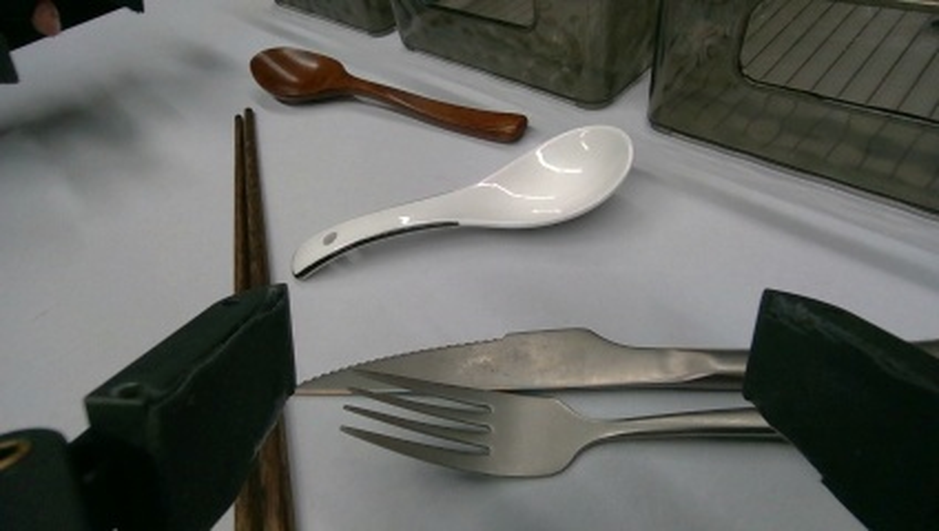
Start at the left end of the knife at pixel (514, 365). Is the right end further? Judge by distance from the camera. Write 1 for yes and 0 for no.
0
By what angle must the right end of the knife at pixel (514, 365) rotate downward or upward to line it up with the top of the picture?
turn it downward by 1°
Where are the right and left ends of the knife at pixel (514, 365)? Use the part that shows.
(748, 359) and (297, 369)
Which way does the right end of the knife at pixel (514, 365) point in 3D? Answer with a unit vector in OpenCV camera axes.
(0.98, -0.06, -0.20)
